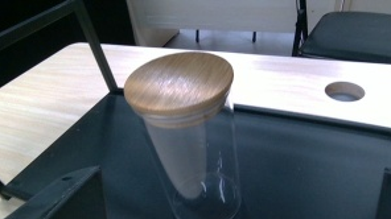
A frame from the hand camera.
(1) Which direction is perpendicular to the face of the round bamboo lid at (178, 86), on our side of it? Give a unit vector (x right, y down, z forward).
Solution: (-0.16, -0.80, -0.58)
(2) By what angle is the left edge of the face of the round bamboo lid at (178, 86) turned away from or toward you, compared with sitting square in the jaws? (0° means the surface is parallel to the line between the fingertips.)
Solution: Away by 7 deg.
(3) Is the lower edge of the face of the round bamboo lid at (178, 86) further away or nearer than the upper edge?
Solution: Nearer.
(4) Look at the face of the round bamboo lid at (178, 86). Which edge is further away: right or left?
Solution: Left.
